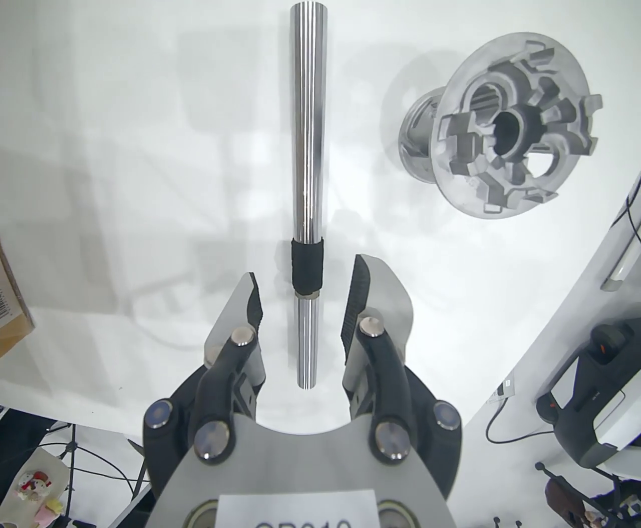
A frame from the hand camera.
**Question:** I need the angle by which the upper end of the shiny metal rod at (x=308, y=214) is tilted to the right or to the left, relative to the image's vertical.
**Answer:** 0°

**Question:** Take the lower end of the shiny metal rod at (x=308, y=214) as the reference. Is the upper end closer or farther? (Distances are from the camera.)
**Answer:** Closer

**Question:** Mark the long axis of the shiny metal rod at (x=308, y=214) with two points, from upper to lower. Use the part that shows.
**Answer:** (x=308, y=1) and (x=307, y=389)

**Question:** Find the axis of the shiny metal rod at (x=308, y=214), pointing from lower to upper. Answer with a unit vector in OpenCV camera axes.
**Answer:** [0.03, -0.89, -0.45]

